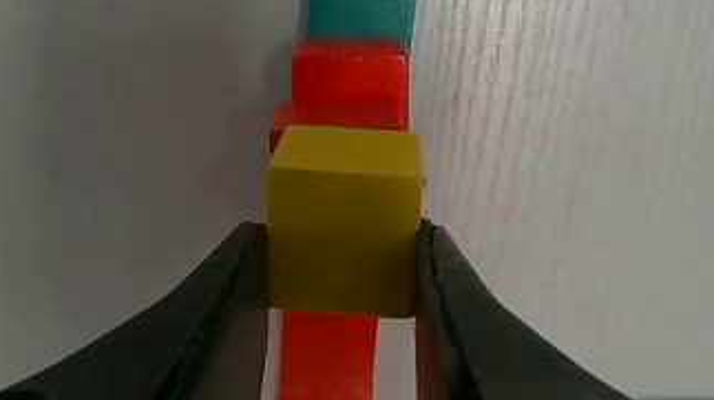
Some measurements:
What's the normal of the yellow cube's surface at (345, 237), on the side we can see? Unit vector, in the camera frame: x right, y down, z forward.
[-0.04, 0.34, -0.94]
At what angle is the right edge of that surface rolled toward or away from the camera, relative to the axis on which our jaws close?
toward the camera by 1 deg
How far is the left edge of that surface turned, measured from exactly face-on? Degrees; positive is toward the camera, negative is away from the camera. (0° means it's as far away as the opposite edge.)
-3
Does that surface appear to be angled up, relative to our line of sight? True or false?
false
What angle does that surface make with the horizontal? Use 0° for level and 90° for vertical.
5 deg
